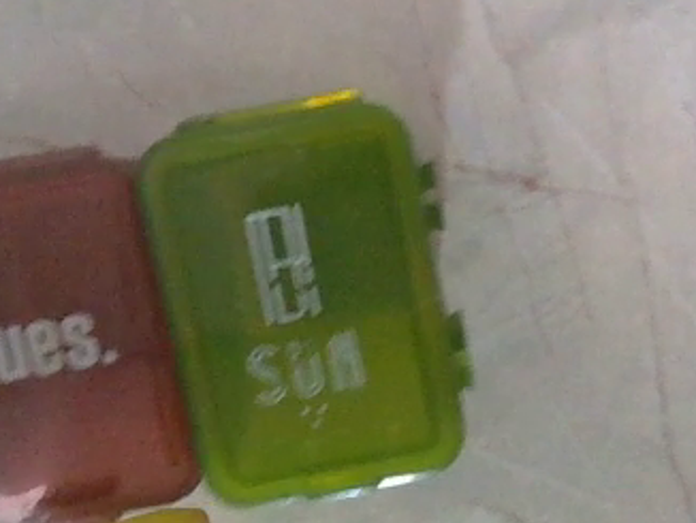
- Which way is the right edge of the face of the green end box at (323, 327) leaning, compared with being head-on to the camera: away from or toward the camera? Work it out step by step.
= Normal (right, down, forward): (-0.11, 0.18, -0.98)
Result: toward the camera
